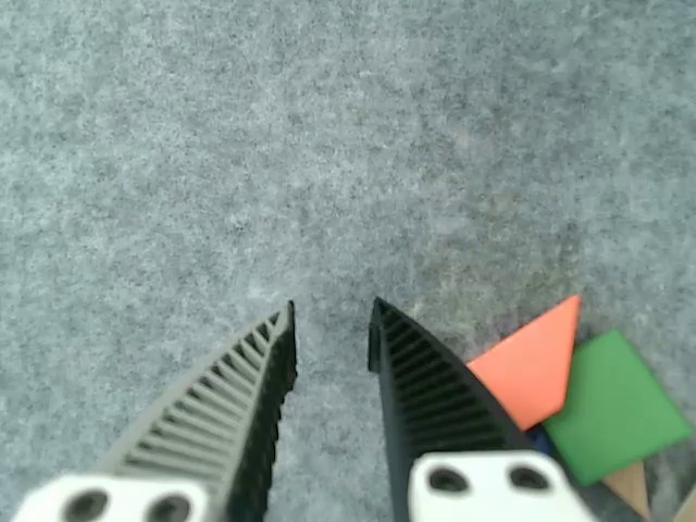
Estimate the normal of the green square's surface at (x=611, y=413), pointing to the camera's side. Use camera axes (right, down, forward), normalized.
[-0.32, -0.30, -0.90]

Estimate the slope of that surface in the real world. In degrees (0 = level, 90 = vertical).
22 degrees.

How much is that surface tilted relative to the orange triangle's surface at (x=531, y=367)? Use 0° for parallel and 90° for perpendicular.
6 degrees.

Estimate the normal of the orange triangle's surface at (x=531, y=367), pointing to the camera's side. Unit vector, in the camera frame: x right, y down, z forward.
[-0.41, -0.30, -0.86]

